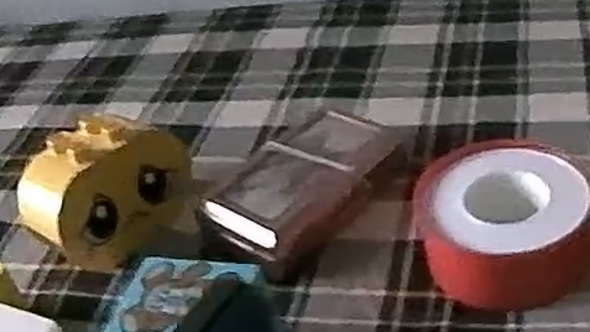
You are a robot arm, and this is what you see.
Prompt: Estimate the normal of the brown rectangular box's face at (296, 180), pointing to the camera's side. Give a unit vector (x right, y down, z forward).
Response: [-0.17, -0.79, -0.59]

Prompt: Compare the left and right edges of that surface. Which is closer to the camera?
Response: right

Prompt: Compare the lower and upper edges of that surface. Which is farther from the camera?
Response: upper

